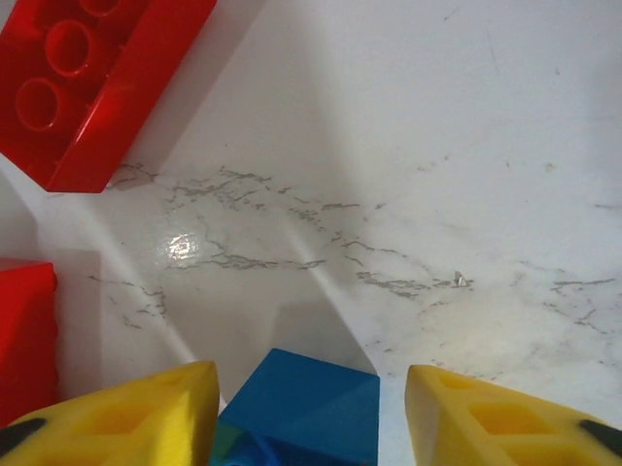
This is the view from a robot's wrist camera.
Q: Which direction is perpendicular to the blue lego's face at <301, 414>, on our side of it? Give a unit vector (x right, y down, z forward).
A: x=0.14, y=-0.97, z=-0.17
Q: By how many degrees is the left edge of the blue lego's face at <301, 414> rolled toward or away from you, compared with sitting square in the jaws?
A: toward by 8 deg
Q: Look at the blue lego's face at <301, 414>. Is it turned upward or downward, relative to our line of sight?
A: up
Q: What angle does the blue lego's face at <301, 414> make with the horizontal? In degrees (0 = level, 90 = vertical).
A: 86 deg
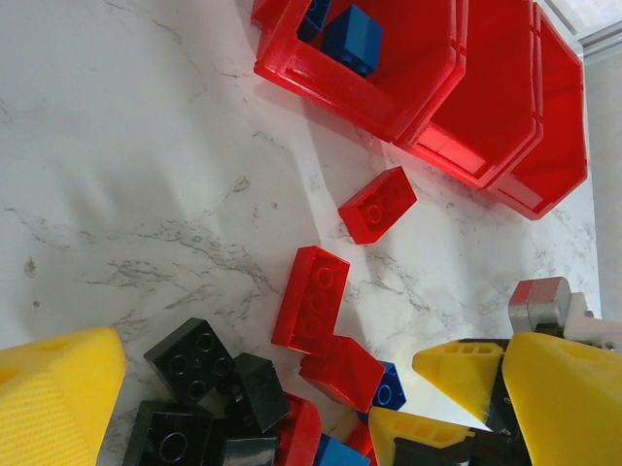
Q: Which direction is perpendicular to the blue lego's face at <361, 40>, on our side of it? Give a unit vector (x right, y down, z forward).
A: x=0.57, y=-0.08, z=-0.82
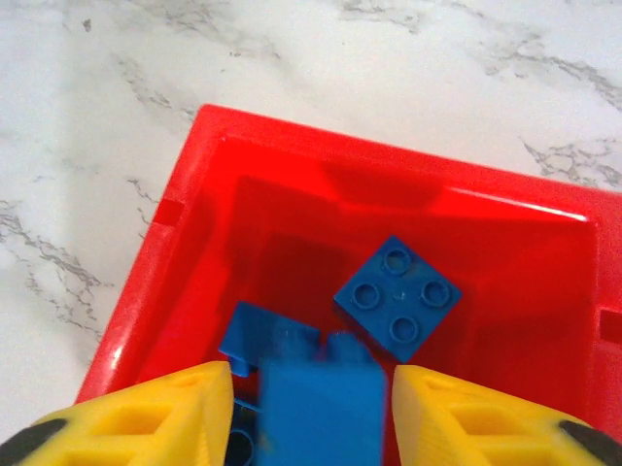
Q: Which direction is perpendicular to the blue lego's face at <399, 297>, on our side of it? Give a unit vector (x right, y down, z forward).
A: x=-0.06, y=-0.24, z=-0.97
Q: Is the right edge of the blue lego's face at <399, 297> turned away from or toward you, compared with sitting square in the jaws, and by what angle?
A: toward by 3 deg
